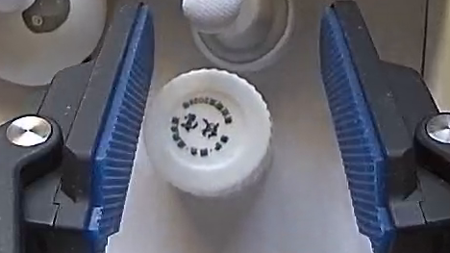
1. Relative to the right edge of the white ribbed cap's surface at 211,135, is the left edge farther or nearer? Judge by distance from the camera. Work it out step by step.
Normal (right, down, forward): x=-0.16, y=-0.14, z=-0.98
Result: Farther.
